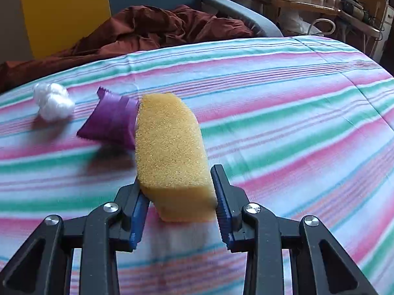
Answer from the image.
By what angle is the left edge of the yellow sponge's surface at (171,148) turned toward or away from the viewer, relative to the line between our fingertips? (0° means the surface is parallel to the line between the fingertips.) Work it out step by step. Normal (right, down, forward): [0.00, -0.56, -0.83]
Line between the fingertips: [1.00, 0.00, 0.09]
Result: 4 deg away from the viewer
